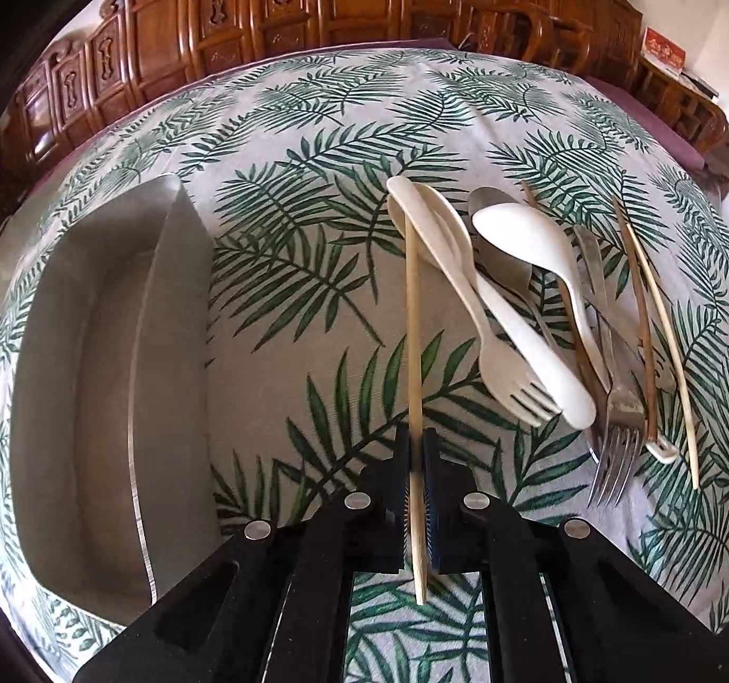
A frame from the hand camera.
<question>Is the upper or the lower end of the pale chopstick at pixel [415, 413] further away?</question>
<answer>The upper end.</answer>
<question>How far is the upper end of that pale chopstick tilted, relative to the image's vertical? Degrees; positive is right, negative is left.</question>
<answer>-2</answer>
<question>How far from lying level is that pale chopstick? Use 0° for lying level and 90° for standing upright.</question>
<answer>3°.</answer>
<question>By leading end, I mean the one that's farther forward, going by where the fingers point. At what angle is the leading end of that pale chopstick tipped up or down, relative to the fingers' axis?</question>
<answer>Up by 50°.</answer>
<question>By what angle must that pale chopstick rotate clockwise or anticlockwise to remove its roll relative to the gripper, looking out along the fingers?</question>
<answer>Turn it clockwise by 2°.</answer>
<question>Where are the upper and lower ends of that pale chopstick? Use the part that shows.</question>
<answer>[410, 219] and [420, 605]</answer>
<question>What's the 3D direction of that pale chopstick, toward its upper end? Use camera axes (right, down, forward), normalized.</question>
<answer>(0.04, -0.89, 0.46)</answer>
